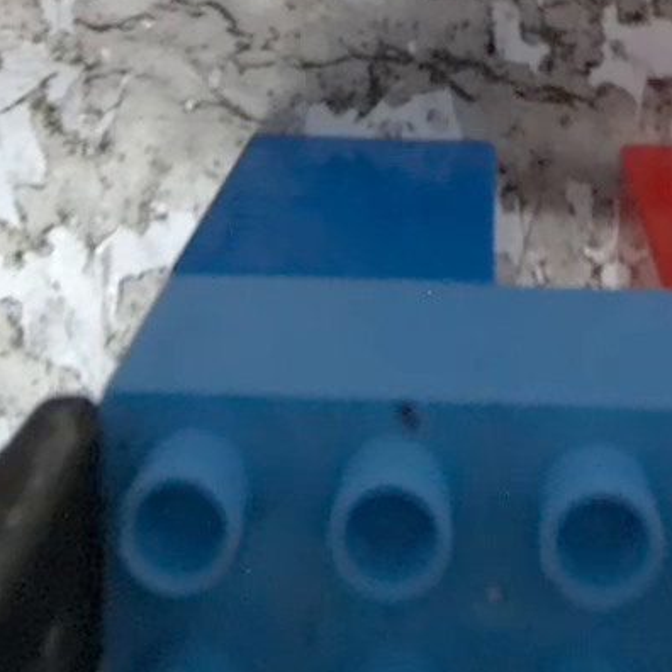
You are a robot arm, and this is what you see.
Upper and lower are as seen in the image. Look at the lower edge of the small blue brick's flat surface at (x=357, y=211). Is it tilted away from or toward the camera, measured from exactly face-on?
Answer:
Toward.
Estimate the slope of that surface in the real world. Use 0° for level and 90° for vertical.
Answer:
88 degrees.
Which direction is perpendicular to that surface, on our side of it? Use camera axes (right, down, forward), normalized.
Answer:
(0.02, -0.88, -0.48)
